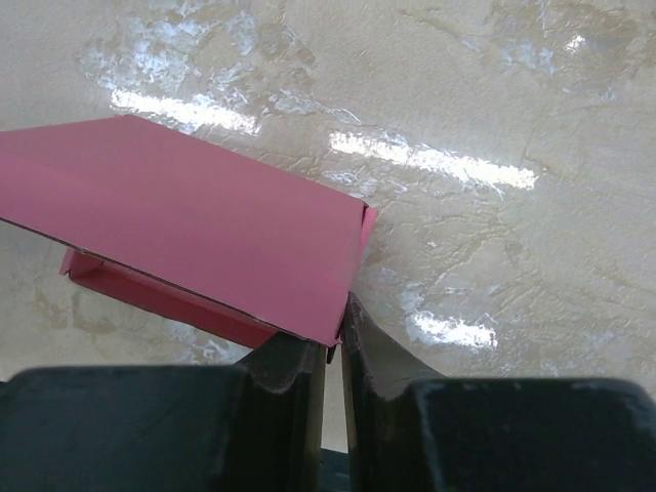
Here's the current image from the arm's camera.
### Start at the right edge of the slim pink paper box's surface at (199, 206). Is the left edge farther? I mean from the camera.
no

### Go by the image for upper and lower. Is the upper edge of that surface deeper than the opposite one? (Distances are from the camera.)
yes

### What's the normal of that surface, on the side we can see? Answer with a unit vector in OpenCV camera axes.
[0.32, -0.86, -0.39]

